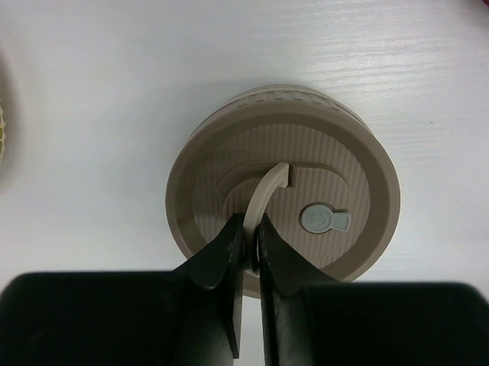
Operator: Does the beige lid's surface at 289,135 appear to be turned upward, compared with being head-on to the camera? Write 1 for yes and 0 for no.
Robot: 0
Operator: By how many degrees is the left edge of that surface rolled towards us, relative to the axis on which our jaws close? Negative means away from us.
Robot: -5
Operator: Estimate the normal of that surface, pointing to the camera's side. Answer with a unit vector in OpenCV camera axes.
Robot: x=-0.12, y=0.37, z=-0.92
